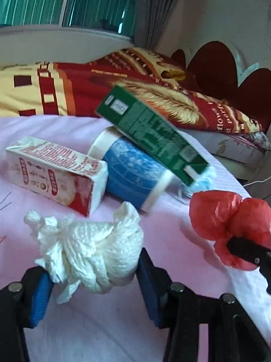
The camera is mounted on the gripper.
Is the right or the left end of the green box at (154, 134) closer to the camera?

the left end

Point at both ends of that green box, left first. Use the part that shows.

(105, 97) and (198, 177)

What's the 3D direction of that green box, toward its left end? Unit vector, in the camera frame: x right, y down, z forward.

(-0.76, -0.61, -0.23)

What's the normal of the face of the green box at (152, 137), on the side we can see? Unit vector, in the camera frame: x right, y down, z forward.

(0.02, 0.33, -0.94)

